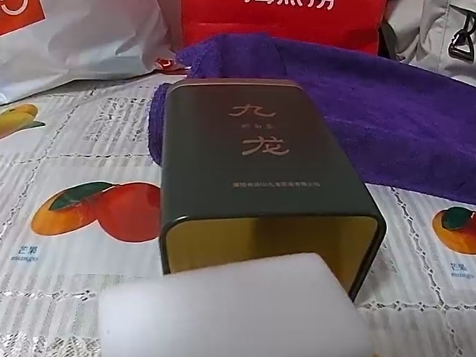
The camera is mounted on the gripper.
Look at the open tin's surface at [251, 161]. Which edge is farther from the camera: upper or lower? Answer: Upper.
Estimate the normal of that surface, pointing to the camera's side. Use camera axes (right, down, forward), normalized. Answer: [0.04, -0.80, -0.59]
